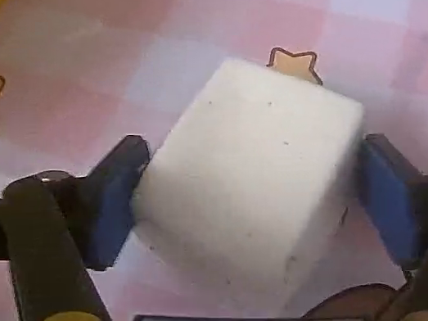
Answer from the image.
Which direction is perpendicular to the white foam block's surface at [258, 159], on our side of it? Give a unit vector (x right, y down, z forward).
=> (-0.10, -0.49, -0.86)
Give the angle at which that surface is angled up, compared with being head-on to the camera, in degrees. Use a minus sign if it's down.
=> 30
